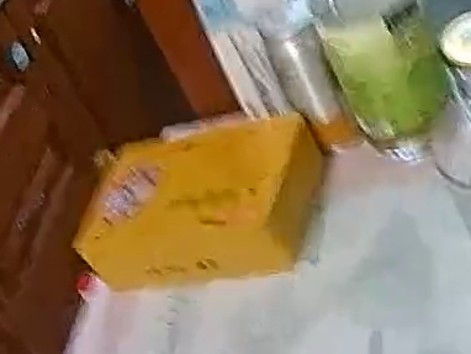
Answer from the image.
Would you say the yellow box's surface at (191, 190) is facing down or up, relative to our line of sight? Up.
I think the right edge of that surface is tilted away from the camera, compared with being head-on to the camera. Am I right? No.
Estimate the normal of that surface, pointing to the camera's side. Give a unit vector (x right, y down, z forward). (-0.47, -0.67, -0.57)
